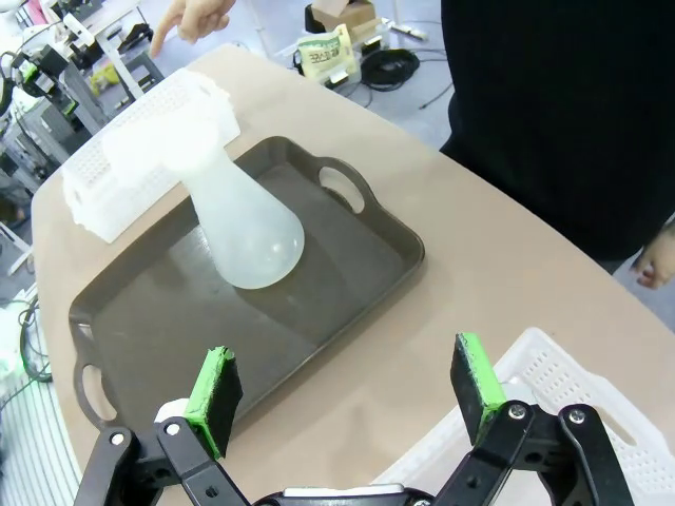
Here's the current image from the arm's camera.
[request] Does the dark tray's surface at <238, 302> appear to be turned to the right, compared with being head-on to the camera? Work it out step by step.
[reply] Normal (right, down, forward): x=-0.22, y=-0.50, z=-0.83
Result: no
